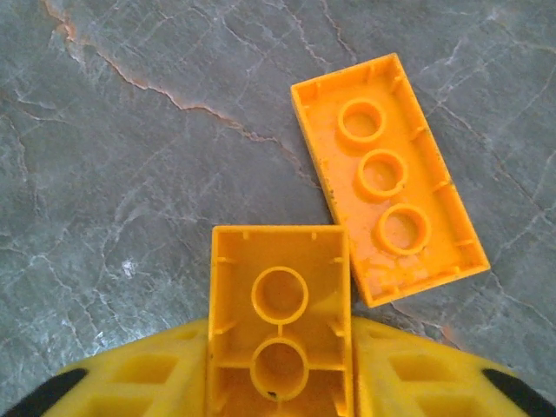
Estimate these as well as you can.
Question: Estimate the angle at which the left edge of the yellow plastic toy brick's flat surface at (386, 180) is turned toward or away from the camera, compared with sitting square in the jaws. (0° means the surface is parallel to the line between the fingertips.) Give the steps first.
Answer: Normal (right, down, forward): [-0.03, -0.19, -0.98]
Line between the fingertips: [1.00, 0.00, -0.01]
Result: Away by 1 degree.

